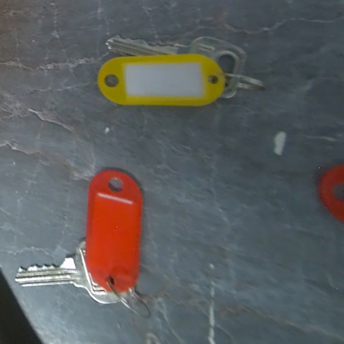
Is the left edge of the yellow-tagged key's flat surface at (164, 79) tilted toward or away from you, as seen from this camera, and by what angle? toward by 6 deg
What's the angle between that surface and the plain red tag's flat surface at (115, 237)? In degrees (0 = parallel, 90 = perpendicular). 4 deg
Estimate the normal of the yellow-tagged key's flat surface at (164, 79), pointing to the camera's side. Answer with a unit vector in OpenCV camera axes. [0.10, 0.10, -0.99]
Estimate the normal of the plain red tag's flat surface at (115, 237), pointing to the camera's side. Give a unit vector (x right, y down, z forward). [0.16, 0.07, -0.99]
